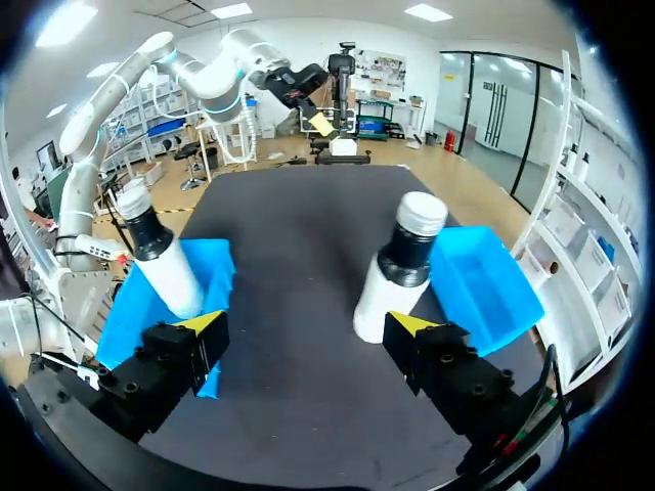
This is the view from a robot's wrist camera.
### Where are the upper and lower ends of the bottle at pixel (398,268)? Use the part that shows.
(431,194) and (359,338)

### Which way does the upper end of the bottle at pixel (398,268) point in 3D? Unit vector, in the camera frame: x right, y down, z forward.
[0.16, -0.77, -0.61]

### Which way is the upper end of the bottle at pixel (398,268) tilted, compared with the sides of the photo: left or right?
Right.

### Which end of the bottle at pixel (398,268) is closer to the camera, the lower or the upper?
The upper end.

